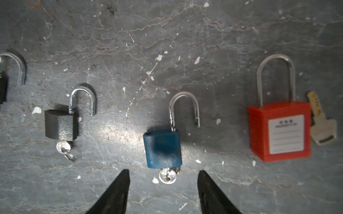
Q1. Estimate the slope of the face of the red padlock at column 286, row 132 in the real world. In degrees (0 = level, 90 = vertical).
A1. 0 deg

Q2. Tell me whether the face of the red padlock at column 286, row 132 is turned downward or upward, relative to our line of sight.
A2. Downward

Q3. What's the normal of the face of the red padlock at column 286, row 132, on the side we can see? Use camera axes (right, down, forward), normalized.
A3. (-0.03, 0.17, -0.98)

